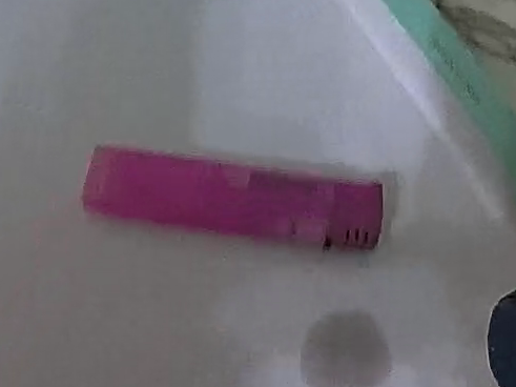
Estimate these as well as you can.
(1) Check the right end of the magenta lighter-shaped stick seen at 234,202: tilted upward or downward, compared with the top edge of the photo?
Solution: Down.
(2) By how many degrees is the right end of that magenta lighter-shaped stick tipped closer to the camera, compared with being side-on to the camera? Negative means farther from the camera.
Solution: 0
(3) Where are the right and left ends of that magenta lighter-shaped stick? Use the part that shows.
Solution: 384,223 and 84,177
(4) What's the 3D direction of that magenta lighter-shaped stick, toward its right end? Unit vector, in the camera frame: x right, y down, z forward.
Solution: (0.99, 0.15, 0.03)
